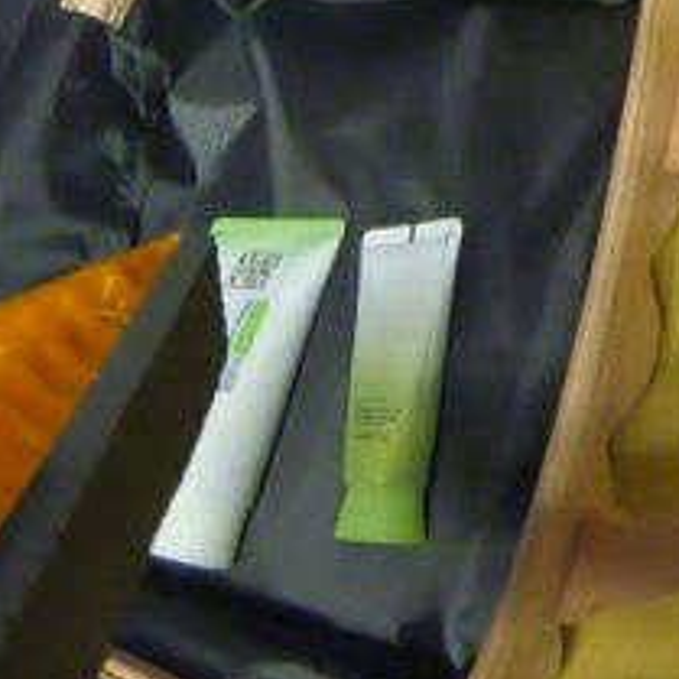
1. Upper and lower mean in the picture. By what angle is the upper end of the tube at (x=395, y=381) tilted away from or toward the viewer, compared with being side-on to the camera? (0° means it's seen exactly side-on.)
0 degrees
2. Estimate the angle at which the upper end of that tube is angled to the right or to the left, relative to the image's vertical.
right by 6 degrees
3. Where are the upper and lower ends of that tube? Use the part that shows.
(x=412, y=216) and (x=378, y=544)
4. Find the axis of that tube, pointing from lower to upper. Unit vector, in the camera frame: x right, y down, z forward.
x=0.11, y=-0.99, z=0.04
